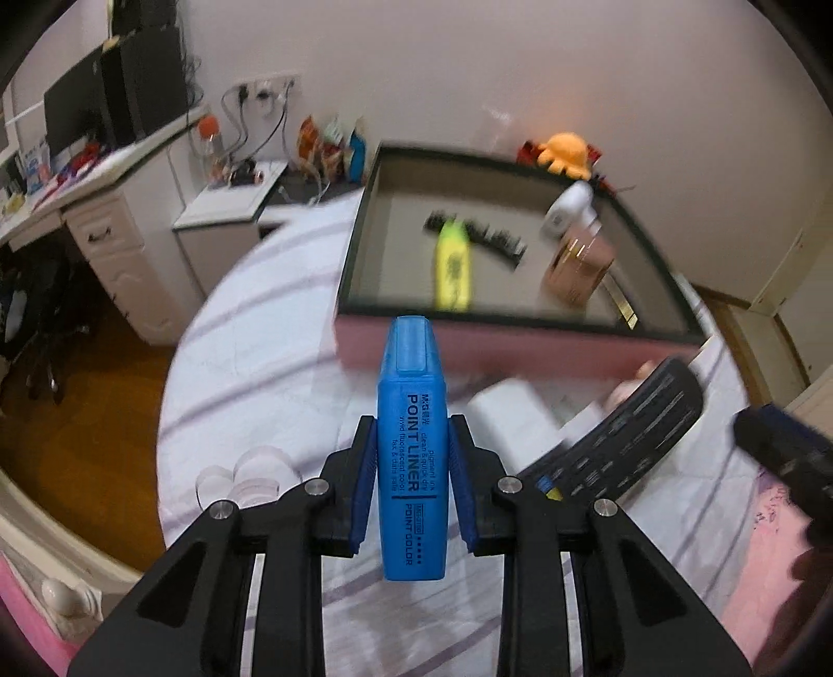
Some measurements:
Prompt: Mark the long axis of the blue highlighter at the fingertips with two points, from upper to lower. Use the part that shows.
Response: (411, 316) and (414, 581)

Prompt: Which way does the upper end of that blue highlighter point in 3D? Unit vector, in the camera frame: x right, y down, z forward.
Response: x=-0.02, y=-0.92, z=0.39

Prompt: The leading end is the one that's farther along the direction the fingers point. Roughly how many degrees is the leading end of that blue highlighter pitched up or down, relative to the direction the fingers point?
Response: 52 deg up.

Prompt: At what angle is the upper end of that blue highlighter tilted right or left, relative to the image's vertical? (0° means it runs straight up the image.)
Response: 1 deg left.

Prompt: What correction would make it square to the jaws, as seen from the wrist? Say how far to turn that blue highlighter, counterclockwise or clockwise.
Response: Turn it 1 deg clockwise.

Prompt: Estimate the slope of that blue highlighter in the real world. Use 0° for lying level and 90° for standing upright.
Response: 13 deg.

